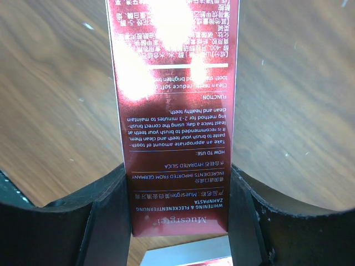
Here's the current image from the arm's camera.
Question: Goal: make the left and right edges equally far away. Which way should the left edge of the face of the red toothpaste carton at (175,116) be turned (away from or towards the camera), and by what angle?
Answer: 0 degrees

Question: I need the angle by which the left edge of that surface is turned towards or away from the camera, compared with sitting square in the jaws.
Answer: 2 degrees towards the camera

